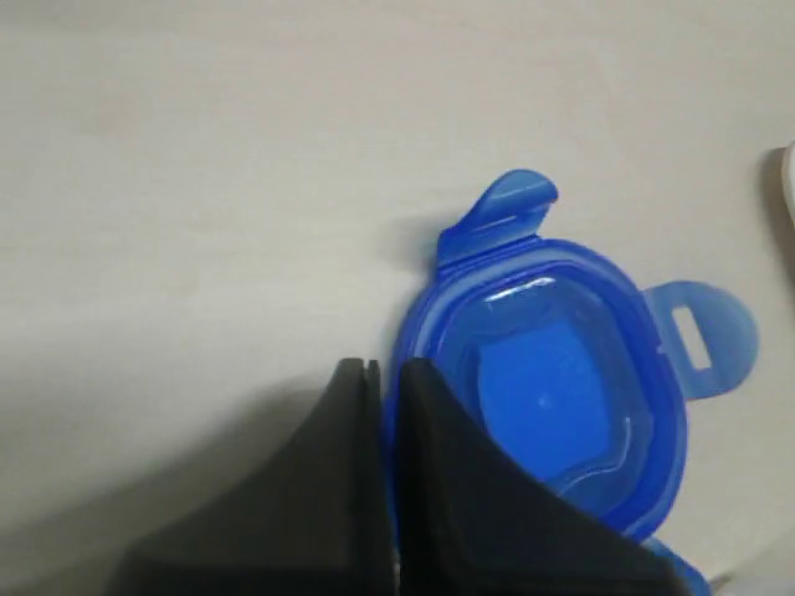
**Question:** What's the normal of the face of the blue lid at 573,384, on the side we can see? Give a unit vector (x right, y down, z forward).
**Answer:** (0.41, -0.17, -0.90)

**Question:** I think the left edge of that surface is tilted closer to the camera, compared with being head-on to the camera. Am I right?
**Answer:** yes

